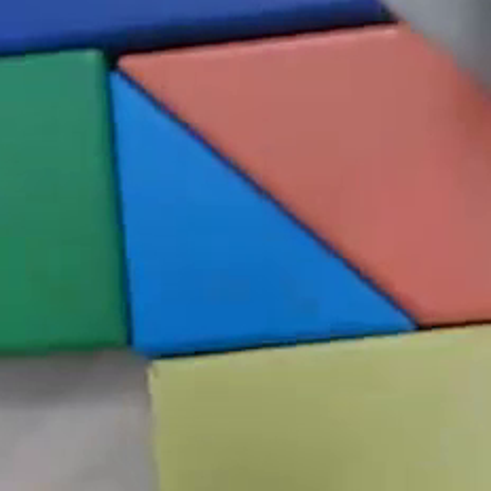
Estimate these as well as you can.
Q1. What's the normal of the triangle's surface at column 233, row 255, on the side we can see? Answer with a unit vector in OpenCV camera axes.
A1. x=-0.02, y=-0.12, z=-0.99

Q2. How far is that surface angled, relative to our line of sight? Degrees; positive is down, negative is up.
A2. -6

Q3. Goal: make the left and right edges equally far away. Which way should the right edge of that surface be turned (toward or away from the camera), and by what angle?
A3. Turn it 2 deg away from the camera.

